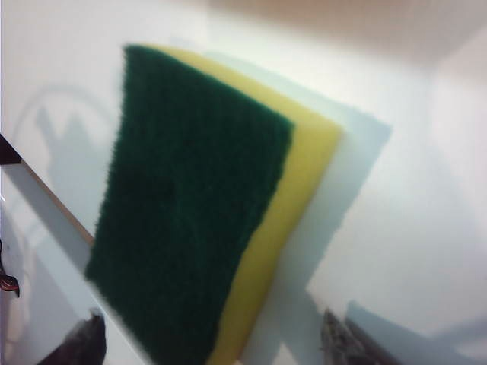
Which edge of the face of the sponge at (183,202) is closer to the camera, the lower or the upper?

Upper

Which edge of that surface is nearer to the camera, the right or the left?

Right

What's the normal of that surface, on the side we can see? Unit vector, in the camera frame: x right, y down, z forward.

(-0.64, 0.12, -0.76)

